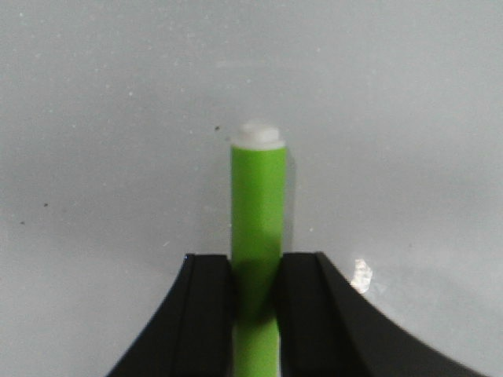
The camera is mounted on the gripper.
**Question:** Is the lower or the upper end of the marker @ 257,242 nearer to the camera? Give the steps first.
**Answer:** Ends: upper 258,122; lower 255,376
Axis, lower to upper (right, down, forward): (0.00, -0.94, -0.35)
Result: Upper

